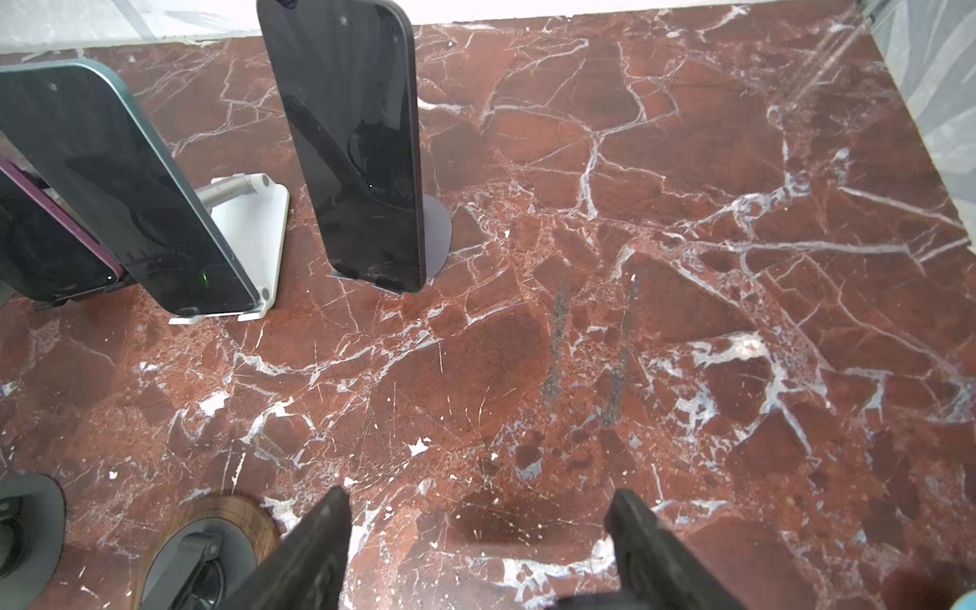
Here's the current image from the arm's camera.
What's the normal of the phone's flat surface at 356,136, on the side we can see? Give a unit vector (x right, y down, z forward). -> (-0.25, 0.68, -0.69)
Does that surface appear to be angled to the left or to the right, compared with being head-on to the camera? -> to the left
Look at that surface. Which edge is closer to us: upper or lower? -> the upper edge
